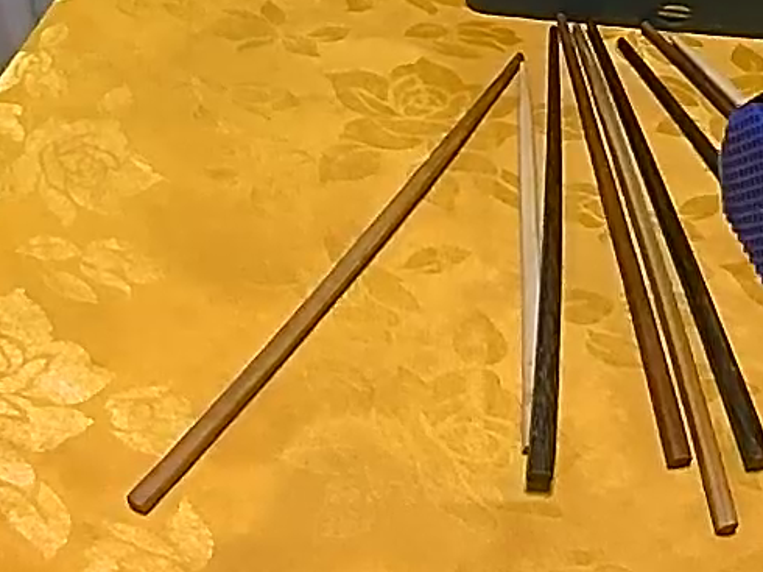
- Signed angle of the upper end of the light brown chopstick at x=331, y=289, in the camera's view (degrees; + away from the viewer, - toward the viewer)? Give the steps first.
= Ends: upper x=520, y=54; lower x=129, y=507
Axis, lower to upper (right, down, forward): (0.50, -0.65, 0.57)
Result: 37
